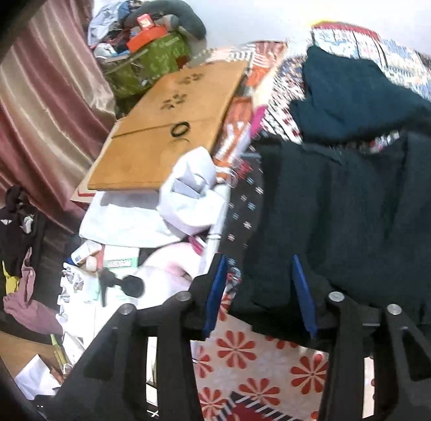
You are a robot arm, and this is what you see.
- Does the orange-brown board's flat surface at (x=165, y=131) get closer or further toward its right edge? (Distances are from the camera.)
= closer
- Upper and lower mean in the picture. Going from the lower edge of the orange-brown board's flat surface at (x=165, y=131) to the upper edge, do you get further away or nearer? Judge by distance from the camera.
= further away
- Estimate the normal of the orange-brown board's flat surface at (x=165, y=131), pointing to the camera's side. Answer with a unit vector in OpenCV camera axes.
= (-0.31, -0.45, -0.84)
